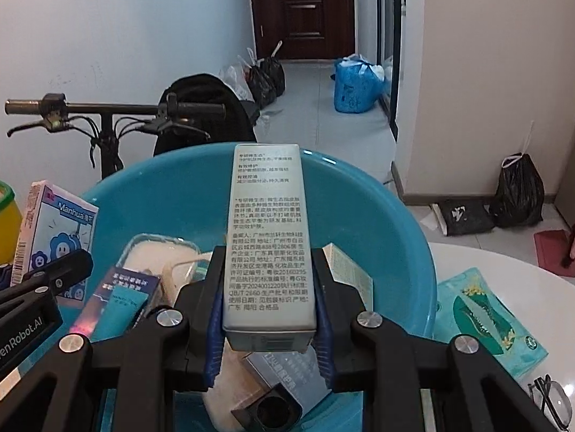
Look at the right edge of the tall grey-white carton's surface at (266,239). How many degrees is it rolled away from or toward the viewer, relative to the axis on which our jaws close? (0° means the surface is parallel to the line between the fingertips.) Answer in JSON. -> {"direction": "toward", "degrees": 2}
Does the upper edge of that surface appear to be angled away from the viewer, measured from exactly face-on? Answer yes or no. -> Yes.
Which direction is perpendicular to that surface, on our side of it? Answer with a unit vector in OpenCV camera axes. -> x=0.02, y=-0.60, z=-0.80
